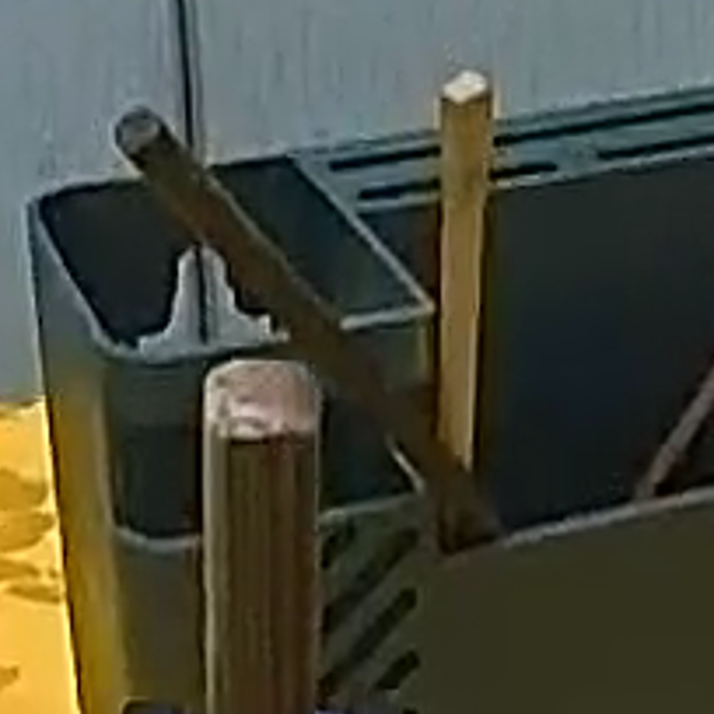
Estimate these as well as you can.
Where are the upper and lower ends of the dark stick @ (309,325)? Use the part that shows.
(122,118) and (496,533)
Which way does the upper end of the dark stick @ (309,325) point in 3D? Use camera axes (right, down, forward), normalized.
[-0.42, -0.47, -0.77]
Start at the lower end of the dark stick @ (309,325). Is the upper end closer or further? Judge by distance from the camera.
closer
